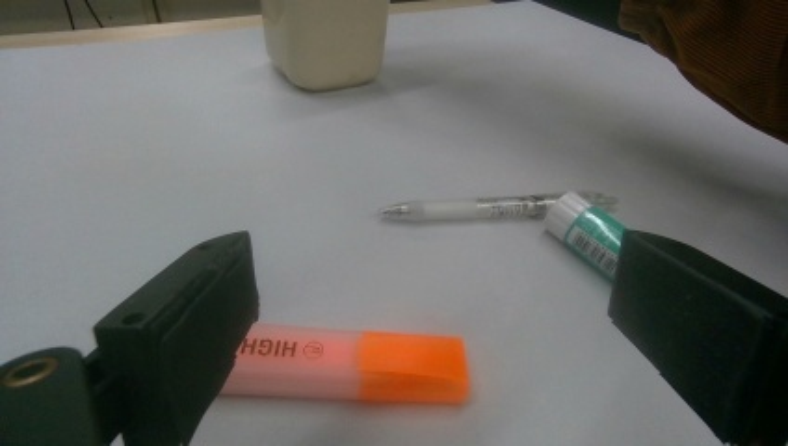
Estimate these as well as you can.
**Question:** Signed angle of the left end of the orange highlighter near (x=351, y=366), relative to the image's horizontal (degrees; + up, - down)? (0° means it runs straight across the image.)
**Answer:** 3

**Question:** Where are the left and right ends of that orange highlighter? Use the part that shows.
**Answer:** (x=228, y=359) and (x=469, y=372)

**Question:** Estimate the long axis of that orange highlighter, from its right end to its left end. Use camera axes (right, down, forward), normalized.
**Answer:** x=-0.99, y=-0.08, z=-0.07

